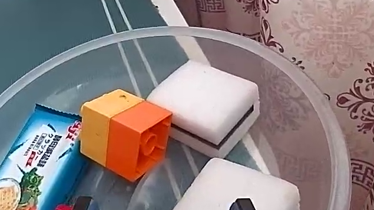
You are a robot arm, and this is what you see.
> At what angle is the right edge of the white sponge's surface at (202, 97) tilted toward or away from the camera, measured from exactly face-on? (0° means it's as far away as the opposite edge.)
toward the camera by 11°
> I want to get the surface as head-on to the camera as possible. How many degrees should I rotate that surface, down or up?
turn it down by 43°
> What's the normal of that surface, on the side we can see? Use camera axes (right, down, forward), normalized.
[-0.17, -0.67, -0.73]
